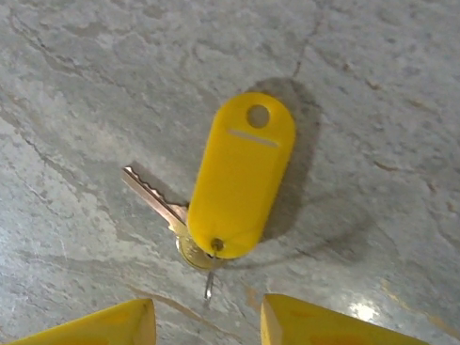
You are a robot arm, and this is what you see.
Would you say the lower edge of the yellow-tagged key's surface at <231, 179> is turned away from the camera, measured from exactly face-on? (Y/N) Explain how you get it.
Normal (right, down, forward): x=-0.15, y=0.21, z=-0.97
Result: Y
